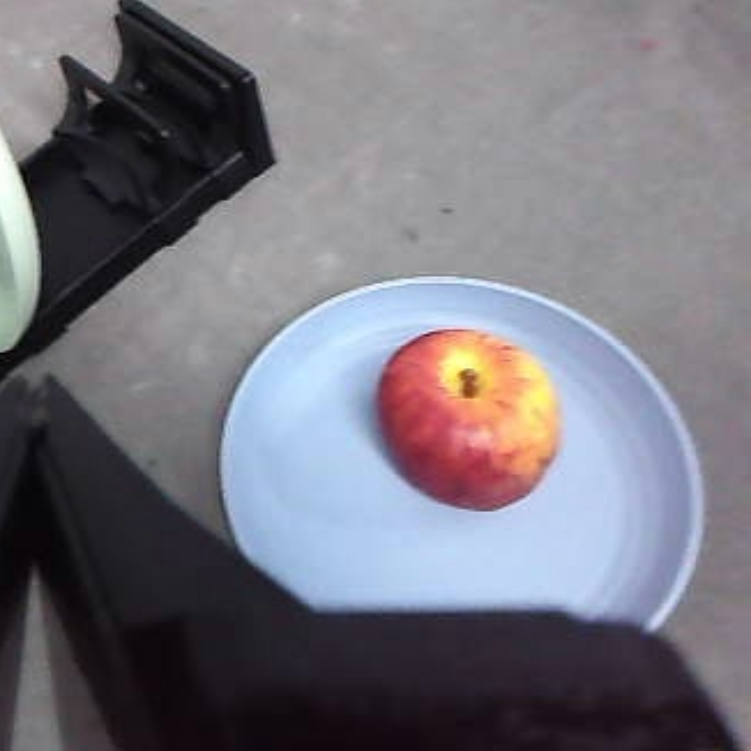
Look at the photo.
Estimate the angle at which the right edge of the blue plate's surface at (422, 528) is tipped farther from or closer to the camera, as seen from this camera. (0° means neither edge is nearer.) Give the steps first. Normal (right, down, forward): x=-0.05, y=-0.43, z=-0.90
Result: Closer to the camera by 1°.
